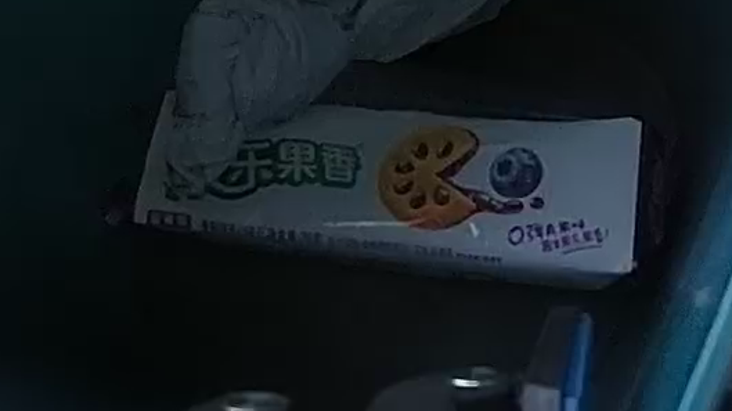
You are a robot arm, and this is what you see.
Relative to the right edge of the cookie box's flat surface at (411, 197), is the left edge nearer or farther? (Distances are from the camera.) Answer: farther
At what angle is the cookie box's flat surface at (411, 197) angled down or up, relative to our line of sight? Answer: 16 degrees up
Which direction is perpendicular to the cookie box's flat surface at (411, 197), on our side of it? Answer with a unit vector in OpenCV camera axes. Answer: x=-0.24, y=-0.26, z=-0.94
